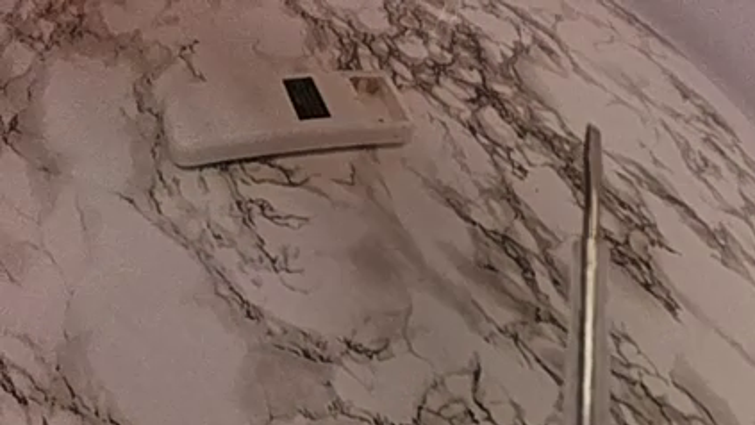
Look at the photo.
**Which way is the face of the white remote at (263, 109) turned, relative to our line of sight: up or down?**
Up

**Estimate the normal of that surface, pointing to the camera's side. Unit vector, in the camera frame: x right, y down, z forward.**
[0.21, -0.67, -0.72]

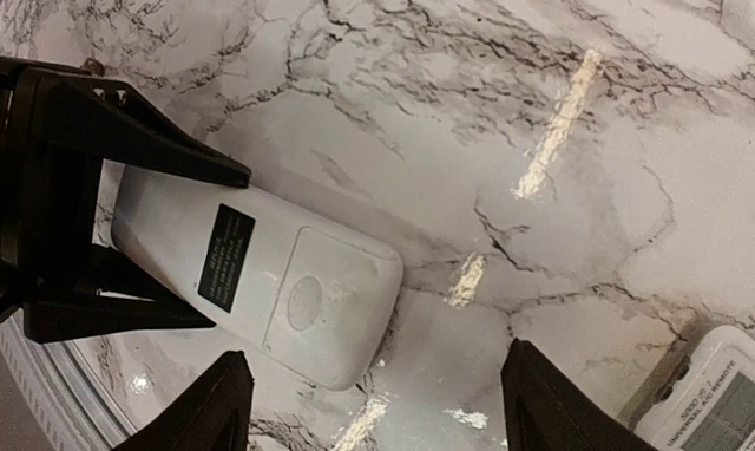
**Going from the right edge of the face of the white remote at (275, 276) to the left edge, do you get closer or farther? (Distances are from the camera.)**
Farther

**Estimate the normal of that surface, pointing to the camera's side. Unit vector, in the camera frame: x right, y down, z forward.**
[-0.31, 0.03, -0.95]

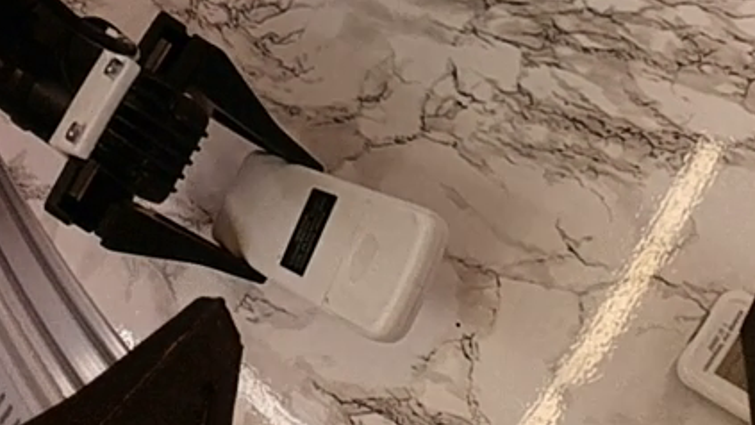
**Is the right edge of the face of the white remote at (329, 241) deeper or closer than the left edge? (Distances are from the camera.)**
Closer

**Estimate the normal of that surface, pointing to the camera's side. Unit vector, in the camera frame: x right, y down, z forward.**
[-0.62, -0.32, -0.72]

